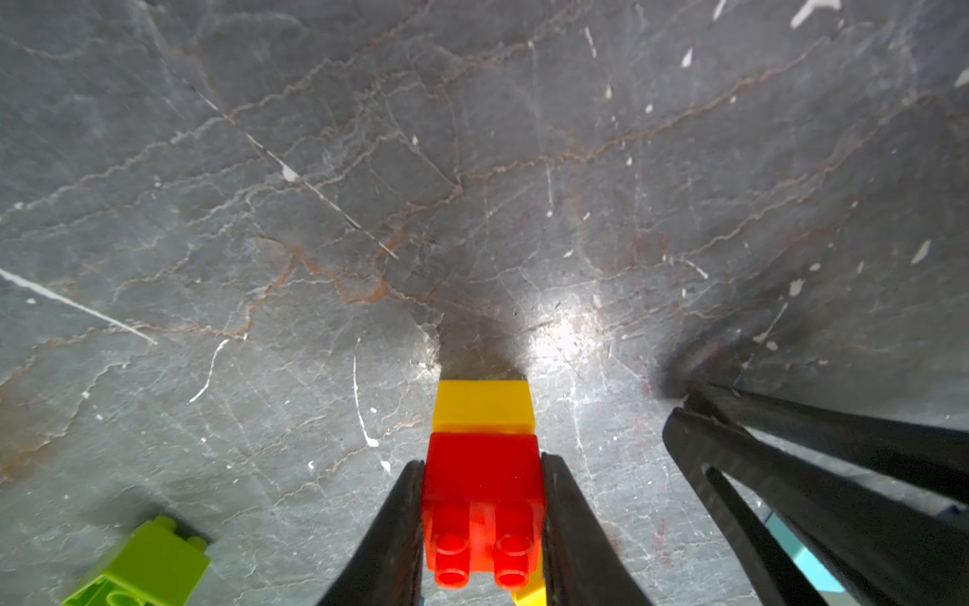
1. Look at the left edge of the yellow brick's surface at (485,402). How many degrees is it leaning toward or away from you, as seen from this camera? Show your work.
Normal (right, down, forward): x=-0.02, y=-0.90, z=-0.44
Result: away by 2°
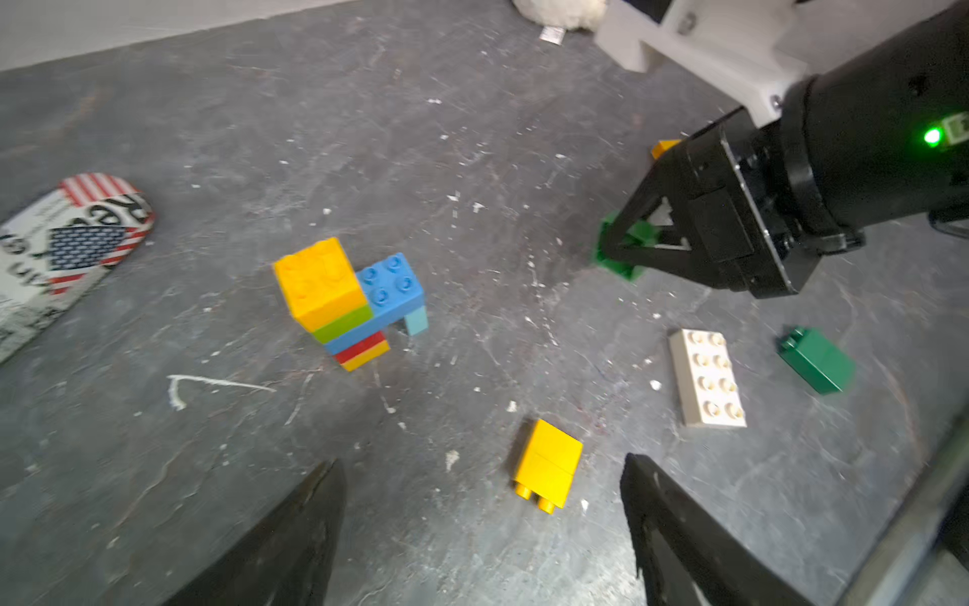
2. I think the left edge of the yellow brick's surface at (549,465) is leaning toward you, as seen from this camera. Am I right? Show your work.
Normal (right, down, forward): x=0.07, y=-0.43, z=-0.90
Result: yes
